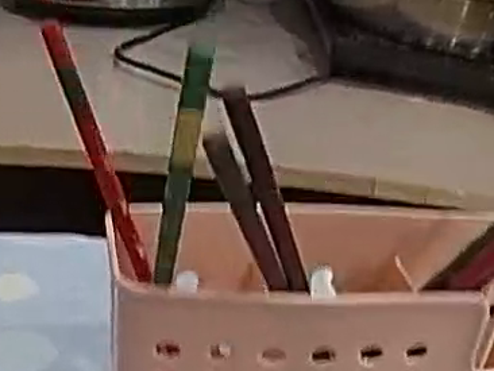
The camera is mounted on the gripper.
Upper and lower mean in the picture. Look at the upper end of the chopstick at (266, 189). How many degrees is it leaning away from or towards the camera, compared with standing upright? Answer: 9 degrees towards the camera.
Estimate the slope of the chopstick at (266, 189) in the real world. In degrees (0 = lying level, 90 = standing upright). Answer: 66 degrees.
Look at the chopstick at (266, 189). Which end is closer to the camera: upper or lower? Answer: The upper end.
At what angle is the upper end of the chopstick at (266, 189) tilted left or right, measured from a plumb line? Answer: 23 degrees left.
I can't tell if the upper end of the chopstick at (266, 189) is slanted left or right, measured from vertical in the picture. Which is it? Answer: Left.
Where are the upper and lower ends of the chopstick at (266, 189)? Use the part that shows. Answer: (231, 86) and (301, 293)
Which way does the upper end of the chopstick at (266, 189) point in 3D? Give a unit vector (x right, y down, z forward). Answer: (-0.28, -0.81, -0.52)
